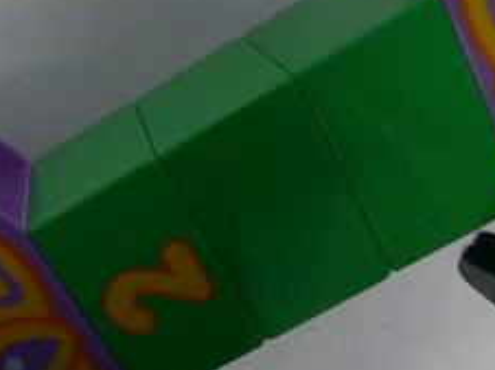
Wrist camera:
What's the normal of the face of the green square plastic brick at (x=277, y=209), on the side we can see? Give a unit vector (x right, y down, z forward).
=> x=0.19, y=0.31, z=-0.93
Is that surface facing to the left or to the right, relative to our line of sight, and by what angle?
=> 13° to the right
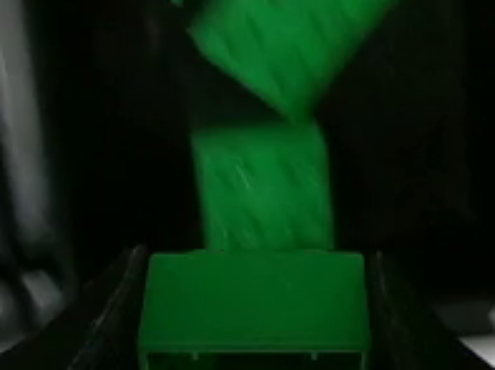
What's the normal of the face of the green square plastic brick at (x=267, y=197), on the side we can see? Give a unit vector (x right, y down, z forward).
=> x=0.01, y=0.24, z=-0.97
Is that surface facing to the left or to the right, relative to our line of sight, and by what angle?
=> 2° to the right
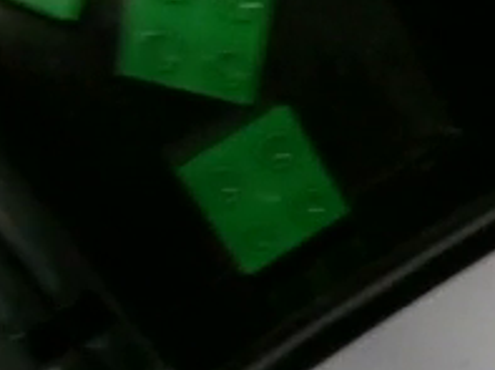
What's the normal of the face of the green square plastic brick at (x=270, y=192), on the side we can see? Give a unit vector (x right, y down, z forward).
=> x=0.11, y=0.08, z=-0.99
